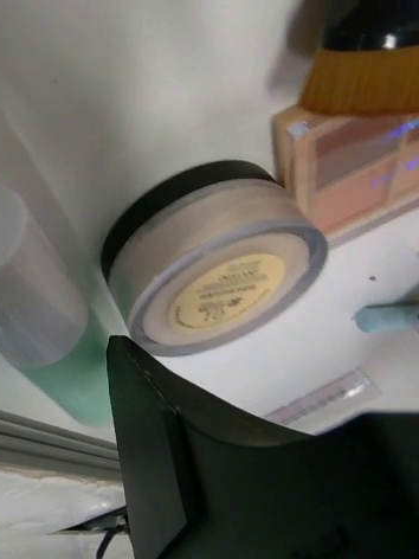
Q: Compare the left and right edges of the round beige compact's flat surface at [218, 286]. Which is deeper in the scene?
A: right
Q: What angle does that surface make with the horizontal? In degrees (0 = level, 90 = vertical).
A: 1 deg
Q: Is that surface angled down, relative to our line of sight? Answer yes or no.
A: yes
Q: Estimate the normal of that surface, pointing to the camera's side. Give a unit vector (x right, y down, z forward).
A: (0.46, 0.74, -0.49)
